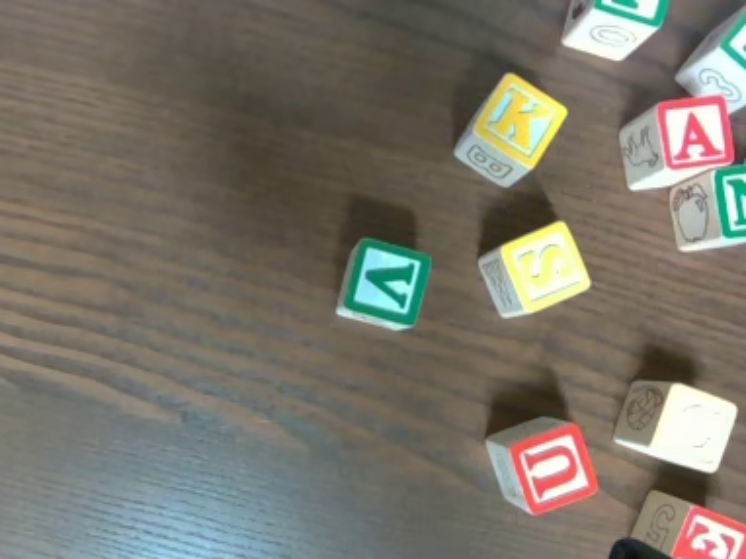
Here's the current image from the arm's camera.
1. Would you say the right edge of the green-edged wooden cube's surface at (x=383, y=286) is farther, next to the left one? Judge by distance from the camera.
Yes.
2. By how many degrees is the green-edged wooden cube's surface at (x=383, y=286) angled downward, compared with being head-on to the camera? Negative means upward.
-7
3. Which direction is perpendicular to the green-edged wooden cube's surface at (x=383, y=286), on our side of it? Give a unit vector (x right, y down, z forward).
x=0.14, y=-0.14, z=-0.98
